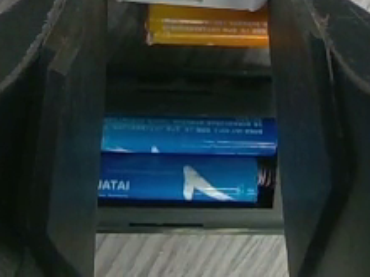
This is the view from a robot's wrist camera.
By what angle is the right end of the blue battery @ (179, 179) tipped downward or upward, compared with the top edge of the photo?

Down by 1°

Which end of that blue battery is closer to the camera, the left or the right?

Left

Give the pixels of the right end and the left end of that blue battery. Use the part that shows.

(260, 180) and (98, 177)

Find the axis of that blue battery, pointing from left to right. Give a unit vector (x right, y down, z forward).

[0.99, 0.03, 0.14]

